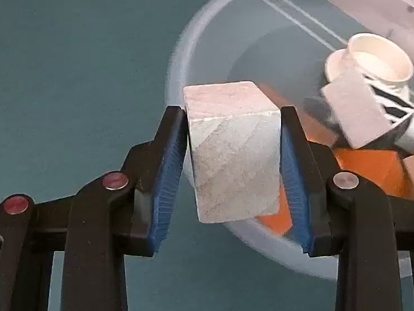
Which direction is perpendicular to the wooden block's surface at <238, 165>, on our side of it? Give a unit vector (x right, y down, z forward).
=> x=0.05, y=0.42, z=-0.91
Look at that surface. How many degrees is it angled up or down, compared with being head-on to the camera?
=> 27 degrees down.
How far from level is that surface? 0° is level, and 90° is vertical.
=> 50 degrees.
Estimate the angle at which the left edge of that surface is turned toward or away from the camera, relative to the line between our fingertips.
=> 6 degrees toward the camera.
